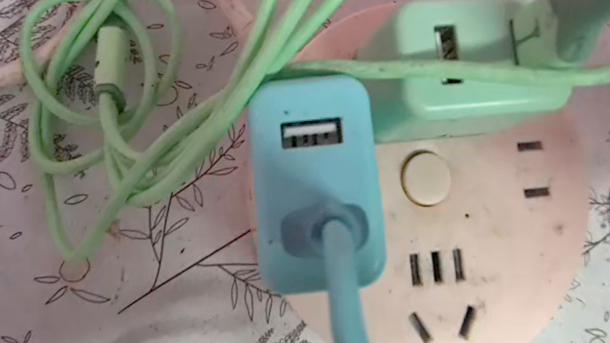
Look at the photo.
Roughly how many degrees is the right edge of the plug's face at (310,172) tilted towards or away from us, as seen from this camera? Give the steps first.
Normal (right, down, forward): (0.05, -0.11, -0.99)
Result: Away by 3°.
